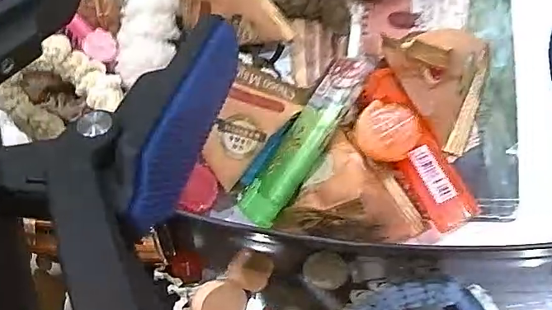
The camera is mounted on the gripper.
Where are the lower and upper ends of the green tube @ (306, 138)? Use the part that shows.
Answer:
(251, 222) and (361, 53)
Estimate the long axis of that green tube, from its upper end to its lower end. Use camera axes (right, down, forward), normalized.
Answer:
[-0.54, 0.83, -0.11]
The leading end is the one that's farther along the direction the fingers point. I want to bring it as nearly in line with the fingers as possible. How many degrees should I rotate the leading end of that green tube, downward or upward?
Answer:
Turn it down by 30°
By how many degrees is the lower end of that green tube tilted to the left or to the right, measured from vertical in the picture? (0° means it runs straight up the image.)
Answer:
Left by 33°
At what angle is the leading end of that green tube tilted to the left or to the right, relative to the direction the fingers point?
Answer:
Right by 31°
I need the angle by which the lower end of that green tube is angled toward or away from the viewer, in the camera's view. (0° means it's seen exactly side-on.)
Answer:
Toward by 10°
